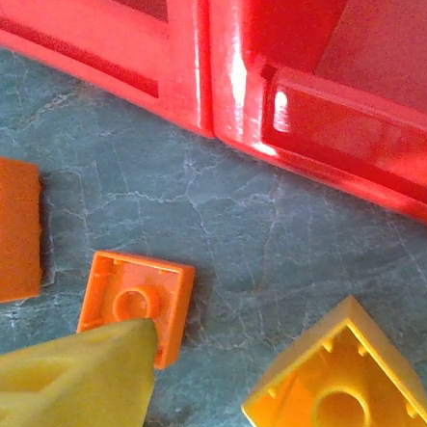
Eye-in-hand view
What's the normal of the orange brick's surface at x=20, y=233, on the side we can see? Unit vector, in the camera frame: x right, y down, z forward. [0.92, -0.10, -0.38]
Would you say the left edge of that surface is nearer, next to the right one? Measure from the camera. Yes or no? Yes.
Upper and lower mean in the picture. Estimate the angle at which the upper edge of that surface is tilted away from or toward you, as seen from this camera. 6 degrees away.
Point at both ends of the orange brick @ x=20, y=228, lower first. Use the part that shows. x=20, y=299 and x=20, y=158
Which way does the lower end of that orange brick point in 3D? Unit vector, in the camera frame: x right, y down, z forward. [0.07, 0.99, -0.10]
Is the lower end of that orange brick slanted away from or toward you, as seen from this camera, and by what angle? 5 degrees toward.
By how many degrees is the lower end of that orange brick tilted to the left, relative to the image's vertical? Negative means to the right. 0
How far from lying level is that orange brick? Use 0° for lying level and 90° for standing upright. 1 degree.
